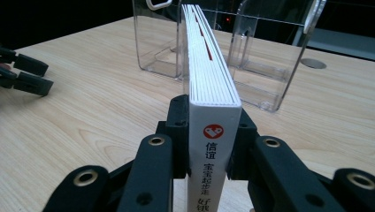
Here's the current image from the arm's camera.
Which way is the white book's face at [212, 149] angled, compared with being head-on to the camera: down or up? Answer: down
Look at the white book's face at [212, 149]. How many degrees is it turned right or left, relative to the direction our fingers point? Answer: 1 degree right
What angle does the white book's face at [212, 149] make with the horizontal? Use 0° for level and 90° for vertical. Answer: 82 degrees
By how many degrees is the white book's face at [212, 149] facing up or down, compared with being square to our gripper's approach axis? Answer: 12 degrees down
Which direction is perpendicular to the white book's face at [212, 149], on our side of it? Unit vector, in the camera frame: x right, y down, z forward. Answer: (0.03, 0.50, -0.87)
